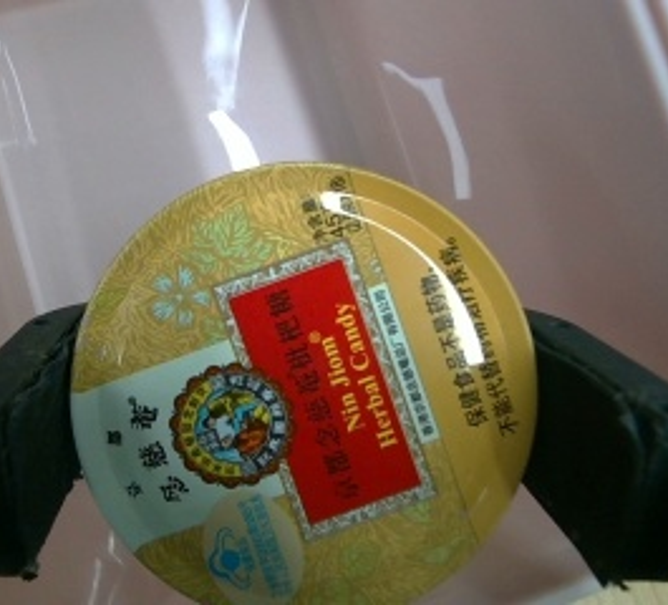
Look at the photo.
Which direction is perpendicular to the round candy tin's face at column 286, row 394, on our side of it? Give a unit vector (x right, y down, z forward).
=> (0.18, 0.02, -0.98)
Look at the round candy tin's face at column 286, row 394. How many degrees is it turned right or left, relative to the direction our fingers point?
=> 0°
